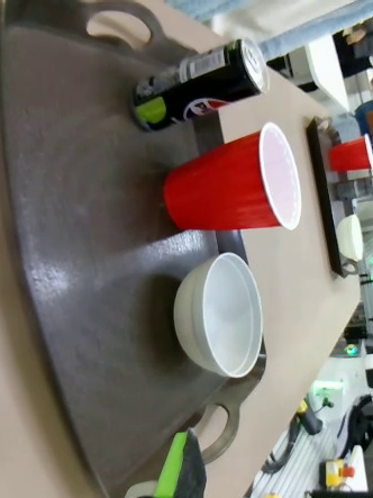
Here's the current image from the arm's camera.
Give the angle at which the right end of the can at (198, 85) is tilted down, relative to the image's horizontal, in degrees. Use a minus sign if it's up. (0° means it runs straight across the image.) -22
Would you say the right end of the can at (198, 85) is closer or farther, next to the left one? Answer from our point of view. closer
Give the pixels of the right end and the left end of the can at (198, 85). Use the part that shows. (264, 60) and (133, 114)
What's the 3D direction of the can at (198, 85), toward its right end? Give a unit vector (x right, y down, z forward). x=0.84, y=-0.22, z=-0.50
